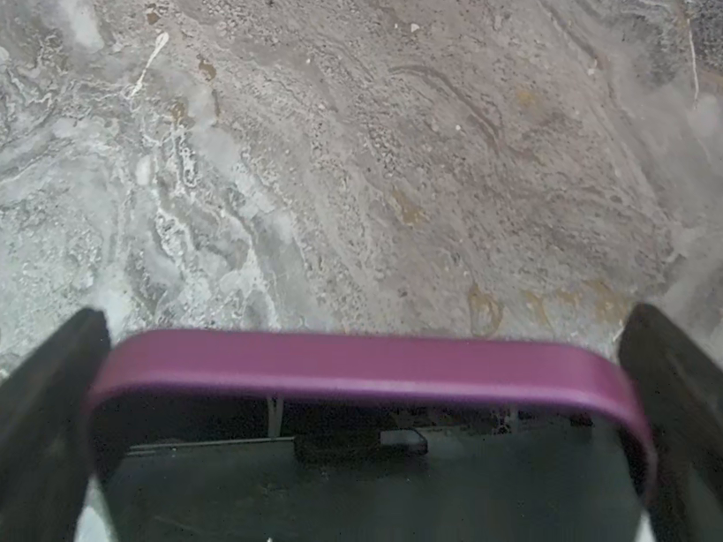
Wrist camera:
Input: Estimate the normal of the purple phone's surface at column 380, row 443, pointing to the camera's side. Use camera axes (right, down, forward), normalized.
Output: x=-0.06, y=0.73, z=-0.68
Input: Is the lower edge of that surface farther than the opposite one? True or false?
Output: true
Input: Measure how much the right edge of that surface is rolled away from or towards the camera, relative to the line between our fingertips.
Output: 4 deg towards
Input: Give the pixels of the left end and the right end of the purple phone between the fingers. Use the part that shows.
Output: column 79, row 427 and column 652, row 449
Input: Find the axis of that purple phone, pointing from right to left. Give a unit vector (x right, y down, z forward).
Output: x=-1.00, y=-0.02, z=0.07
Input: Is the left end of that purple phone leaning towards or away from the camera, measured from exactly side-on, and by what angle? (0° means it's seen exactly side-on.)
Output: 4 deg away
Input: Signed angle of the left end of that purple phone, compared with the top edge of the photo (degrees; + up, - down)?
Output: 2
